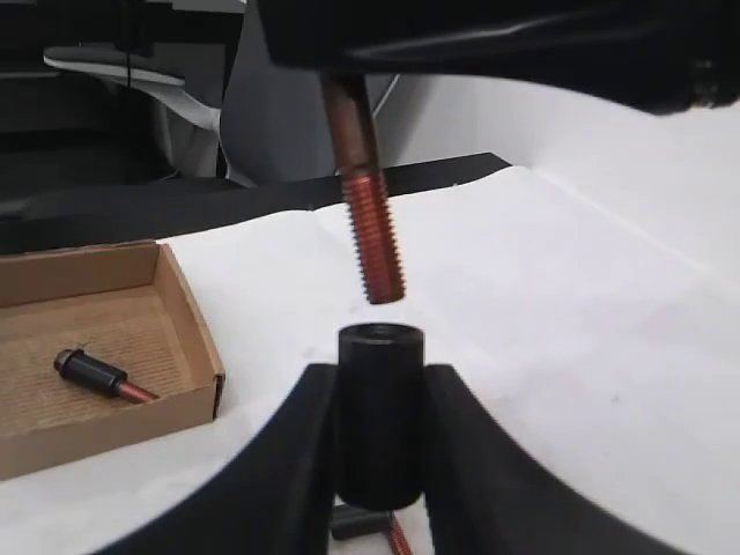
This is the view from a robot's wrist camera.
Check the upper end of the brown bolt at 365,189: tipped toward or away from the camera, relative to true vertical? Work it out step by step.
Ends: upper 340,70; lower 389,302
Axis, lower to upper (right, down, forward): x=-0.21, y=-0.97, z=-0.15
Up: x=0.19, y=-0.80, z=-0.56
Result: Away.

